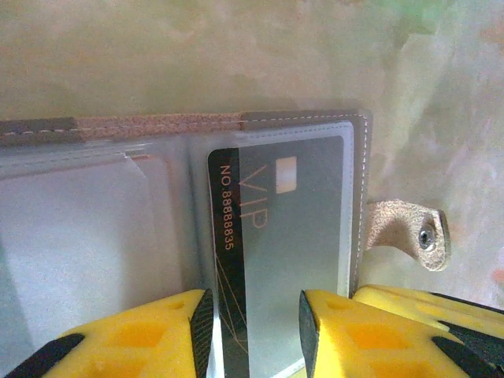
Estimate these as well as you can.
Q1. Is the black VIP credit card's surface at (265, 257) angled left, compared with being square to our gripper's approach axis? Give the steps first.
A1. Normal (right, down, forward): x=0.56, y=0.19, z=-0.81
Fingers: x=0.02, y=-0.49, z=0.87
Result: no

